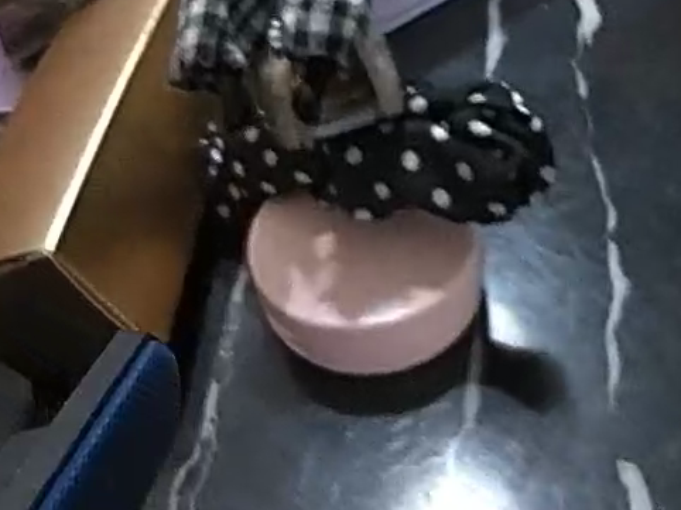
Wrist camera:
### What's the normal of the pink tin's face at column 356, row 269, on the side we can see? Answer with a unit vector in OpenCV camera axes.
x=-0.17, y=-0.59, z=-0.78

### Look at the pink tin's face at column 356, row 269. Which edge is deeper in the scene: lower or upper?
Upper.

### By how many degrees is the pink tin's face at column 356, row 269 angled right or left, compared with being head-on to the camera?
11° left.

